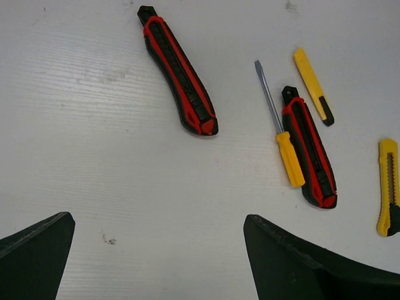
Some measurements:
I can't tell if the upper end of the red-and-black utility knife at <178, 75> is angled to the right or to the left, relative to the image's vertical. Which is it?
To the left.
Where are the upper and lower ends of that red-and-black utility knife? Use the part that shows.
<141, 6> and <211, 136>
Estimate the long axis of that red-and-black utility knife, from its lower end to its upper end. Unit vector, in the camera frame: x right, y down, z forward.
(-0.48, -0.88, -0.06)
